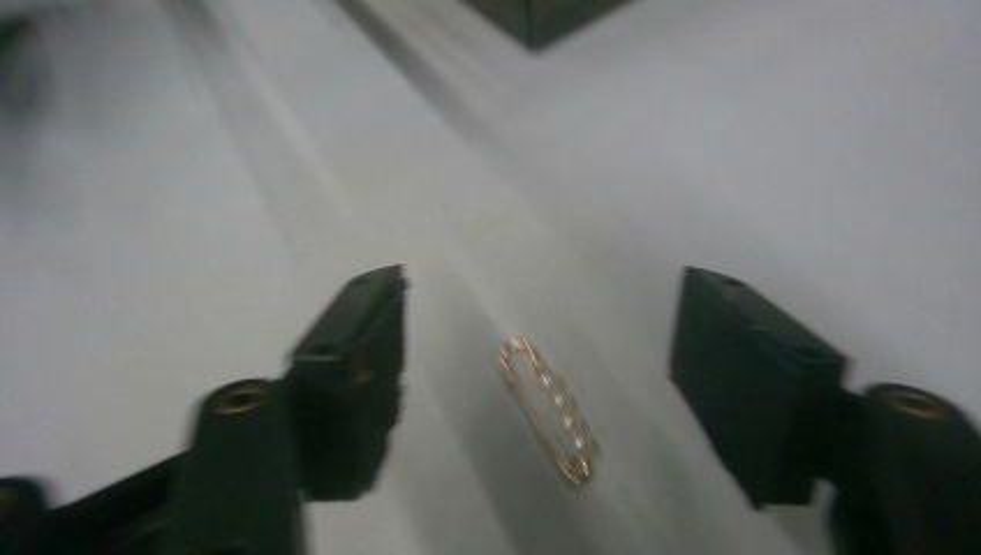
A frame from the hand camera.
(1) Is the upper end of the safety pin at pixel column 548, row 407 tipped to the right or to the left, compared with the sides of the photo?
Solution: To the left.
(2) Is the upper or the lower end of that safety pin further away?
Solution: The upper end.
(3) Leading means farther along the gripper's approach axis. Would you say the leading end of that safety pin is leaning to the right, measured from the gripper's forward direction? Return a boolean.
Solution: False
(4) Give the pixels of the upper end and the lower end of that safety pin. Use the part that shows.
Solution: column 507, row 341 and column 593, row 479
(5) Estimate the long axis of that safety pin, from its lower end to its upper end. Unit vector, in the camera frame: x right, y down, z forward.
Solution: x=-0.47, y=-0.72, z=0.50
